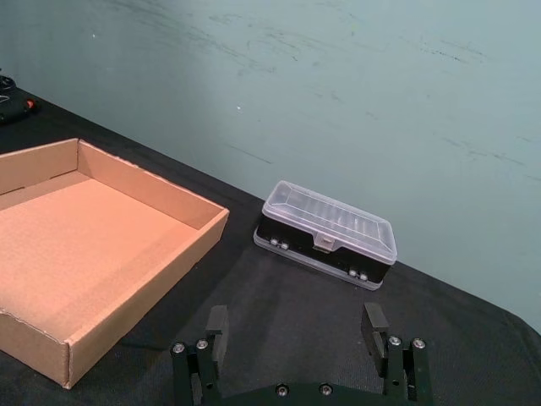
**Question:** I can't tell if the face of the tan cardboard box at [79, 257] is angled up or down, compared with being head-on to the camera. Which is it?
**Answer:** up

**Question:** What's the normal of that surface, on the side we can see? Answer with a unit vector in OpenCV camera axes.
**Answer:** x=0.31, y=-0.84, z=-0.45

